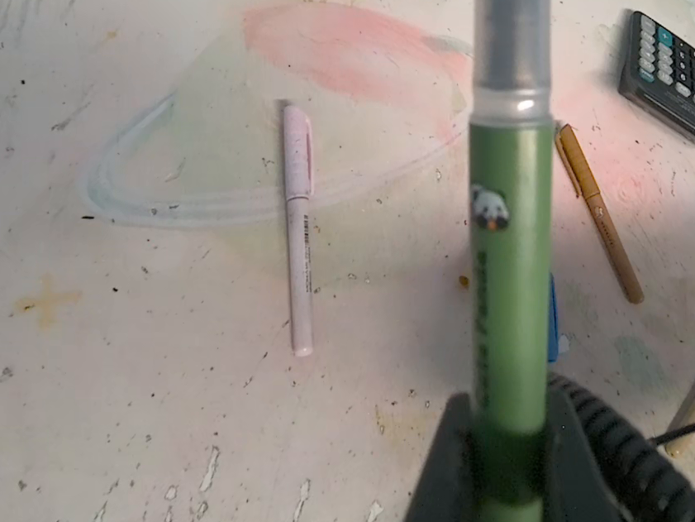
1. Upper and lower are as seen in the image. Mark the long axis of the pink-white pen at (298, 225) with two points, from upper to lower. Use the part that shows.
(296, 103) and (301, 356)
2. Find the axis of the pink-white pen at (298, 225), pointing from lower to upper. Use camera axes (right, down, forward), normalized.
(-0.09, -0.97, 0.20)
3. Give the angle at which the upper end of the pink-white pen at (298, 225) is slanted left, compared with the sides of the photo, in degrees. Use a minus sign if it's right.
1
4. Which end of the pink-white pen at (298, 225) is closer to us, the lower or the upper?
The lower end.
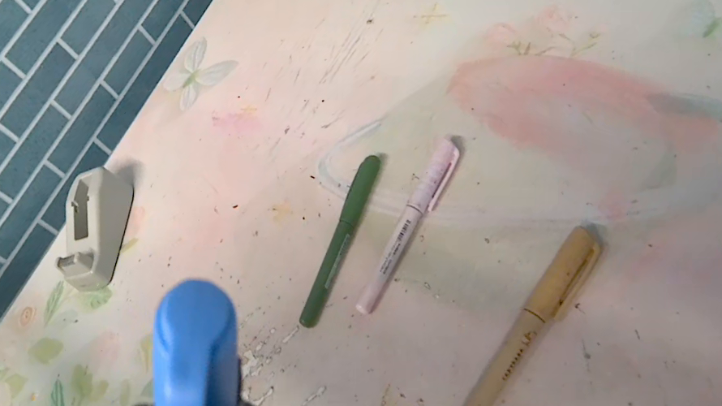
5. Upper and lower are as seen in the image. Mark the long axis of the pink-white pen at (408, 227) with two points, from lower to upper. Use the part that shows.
(361, 313) and (455, 140)
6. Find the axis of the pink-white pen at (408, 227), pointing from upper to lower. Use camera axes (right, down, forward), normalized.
(-0.50, 0.83, -0.26)
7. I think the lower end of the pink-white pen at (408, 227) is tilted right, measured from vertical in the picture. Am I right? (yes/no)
No.
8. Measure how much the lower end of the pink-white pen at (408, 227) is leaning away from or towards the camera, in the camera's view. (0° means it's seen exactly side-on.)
Towards the camera by 16 degrees.
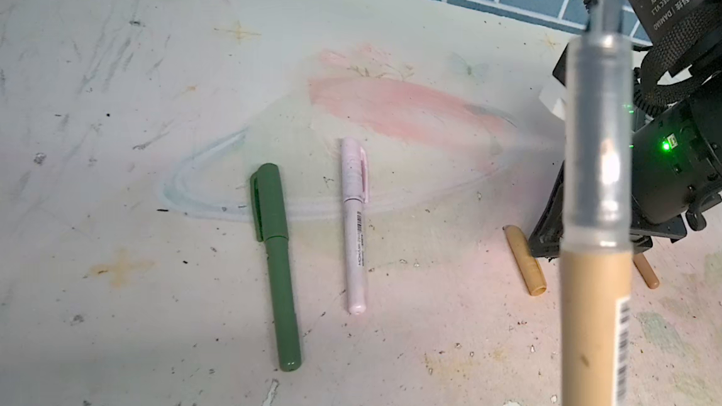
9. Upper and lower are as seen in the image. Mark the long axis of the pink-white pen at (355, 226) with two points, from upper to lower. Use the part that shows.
(354, 138) and (355, 314)
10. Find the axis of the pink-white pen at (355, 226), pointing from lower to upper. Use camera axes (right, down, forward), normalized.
(0.00, -0.80, 0.60)
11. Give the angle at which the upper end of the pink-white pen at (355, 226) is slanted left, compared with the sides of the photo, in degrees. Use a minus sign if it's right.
0
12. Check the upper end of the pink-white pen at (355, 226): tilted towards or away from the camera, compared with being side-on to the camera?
Away from the camera.
